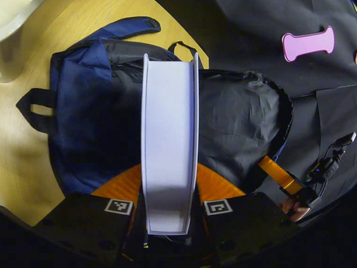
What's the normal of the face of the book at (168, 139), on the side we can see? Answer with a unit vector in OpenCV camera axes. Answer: (0.06, 0.17, -0.98)
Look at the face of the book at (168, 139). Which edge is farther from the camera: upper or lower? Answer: Lower
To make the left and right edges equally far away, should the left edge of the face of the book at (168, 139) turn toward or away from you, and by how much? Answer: 0°
